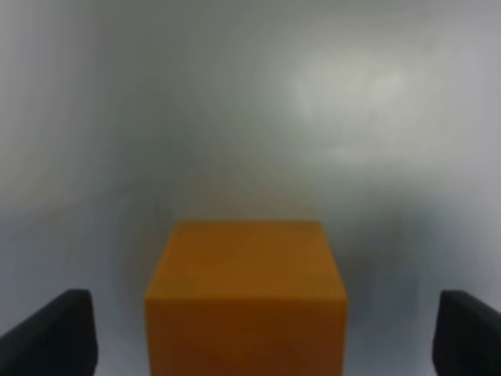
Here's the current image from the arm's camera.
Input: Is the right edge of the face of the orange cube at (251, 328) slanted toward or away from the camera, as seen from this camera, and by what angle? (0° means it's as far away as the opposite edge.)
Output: 0°
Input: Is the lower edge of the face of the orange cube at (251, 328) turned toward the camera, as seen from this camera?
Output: Nope
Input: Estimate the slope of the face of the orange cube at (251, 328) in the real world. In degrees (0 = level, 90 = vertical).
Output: 6°
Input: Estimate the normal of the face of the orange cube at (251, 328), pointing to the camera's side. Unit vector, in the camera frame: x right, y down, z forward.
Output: x=0.00, y=0.26, z=-0.97
